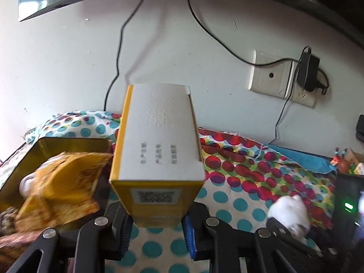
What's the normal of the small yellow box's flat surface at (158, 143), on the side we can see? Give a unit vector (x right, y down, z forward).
x=0.09, y=-0.64, z=-0.76
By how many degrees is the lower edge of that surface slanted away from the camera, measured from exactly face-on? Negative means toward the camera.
-38
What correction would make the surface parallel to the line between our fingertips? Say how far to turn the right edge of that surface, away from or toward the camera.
turn it 2 degrees away from the camera
